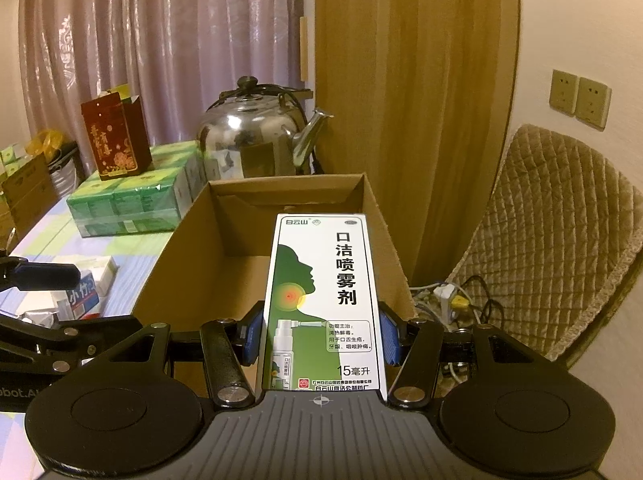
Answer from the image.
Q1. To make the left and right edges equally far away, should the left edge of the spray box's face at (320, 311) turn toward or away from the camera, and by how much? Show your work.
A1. Normal (right, down, forward): (0.01, -0.69, -0.72)
Result: 0 degrees

